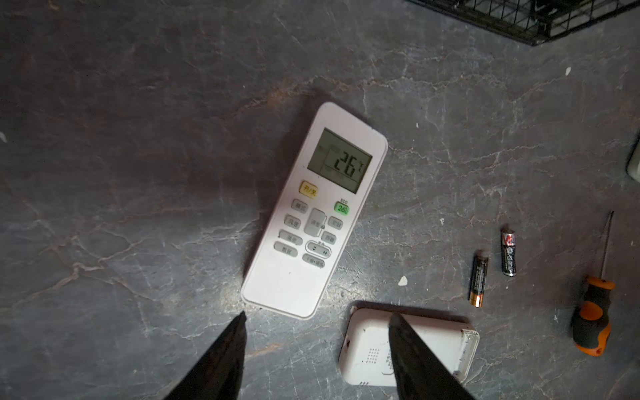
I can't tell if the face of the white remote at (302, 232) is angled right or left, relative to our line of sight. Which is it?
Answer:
Right.
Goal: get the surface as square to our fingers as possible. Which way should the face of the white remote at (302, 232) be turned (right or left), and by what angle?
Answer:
Turn it left by 15°.
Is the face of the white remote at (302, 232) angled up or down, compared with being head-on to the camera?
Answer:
Down.
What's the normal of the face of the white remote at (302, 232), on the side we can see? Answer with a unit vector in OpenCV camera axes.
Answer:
x=0.28, y=0.15, z=-0.95
